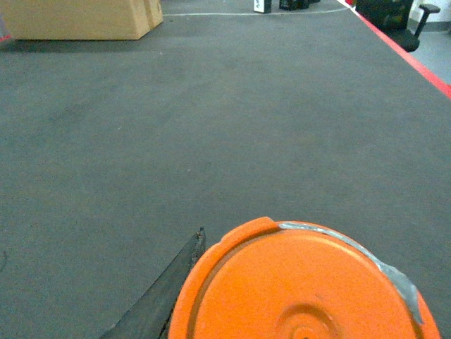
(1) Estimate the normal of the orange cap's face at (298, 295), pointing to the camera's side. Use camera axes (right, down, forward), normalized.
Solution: [-0.03, -0.45, -0.89]
